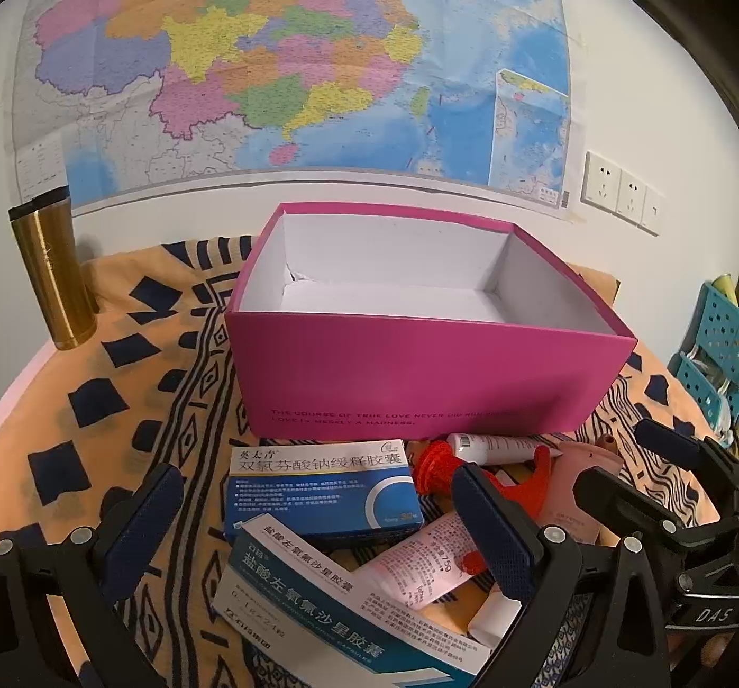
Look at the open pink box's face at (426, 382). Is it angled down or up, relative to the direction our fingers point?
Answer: Down
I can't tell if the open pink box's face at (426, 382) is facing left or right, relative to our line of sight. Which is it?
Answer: Right
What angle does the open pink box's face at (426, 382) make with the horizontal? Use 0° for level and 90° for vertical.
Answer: 87 degrees
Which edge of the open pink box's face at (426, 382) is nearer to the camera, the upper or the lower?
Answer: Upper
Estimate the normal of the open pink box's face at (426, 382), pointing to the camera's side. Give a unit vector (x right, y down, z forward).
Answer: x=0.09, y=0.62, z=-0.78
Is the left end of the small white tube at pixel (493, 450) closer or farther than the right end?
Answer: Closer
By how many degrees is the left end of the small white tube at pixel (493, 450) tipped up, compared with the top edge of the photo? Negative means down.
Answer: 2
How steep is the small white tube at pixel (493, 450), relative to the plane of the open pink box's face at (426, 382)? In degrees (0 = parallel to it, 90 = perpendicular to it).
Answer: 1 degree
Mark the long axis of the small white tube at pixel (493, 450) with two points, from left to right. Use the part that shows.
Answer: (446, 447) and (540, 451)
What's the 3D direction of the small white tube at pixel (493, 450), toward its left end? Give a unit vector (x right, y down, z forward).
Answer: x=-0.97, y=-0.13, z=-0.19
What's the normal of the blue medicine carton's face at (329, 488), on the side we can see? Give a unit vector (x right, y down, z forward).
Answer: x=0.11, y=-0.81, z=-0.58
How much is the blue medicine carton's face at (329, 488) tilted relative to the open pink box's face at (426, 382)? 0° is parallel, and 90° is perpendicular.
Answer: 88 degrees
